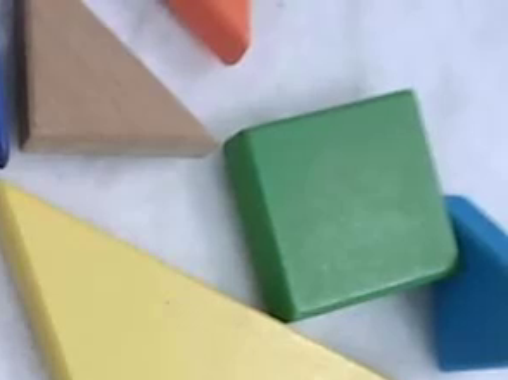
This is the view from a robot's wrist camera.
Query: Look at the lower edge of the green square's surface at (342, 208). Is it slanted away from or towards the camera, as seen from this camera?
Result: Towards.
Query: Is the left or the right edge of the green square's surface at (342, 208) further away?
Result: Right.
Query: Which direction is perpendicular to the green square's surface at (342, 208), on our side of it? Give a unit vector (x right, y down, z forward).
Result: (0.41, -0.25, -0.88)
